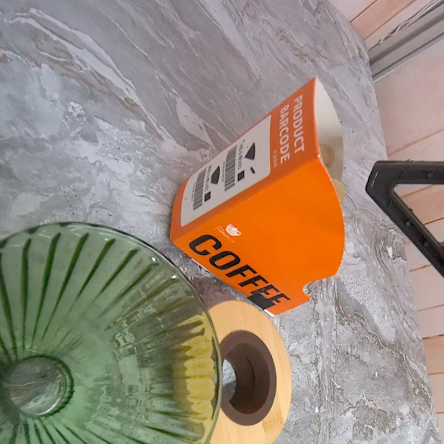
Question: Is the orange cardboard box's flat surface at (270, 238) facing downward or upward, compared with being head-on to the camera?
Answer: Down

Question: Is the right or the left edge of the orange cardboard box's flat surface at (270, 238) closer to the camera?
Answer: Right

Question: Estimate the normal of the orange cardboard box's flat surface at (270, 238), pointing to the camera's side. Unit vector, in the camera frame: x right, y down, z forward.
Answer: (-0.17, 0.75, -0.65)

